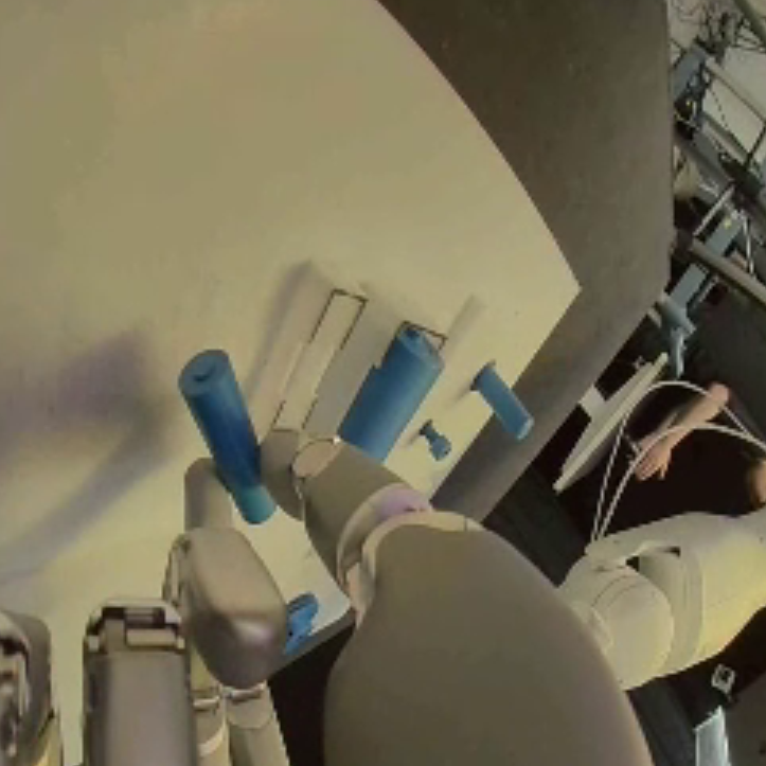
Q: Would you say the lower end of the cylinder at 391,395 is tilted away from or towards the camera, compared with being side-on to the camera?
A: away from the camera
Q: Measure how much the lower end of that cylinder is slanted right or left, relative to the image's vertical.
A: 34 degrees left
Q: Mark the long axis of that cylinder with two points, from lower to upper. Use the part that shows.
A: 353,450 and 429,340
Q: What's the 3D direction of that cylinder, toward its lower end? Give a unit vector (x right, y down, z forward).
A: (-0.60, 0.73, 0.32)
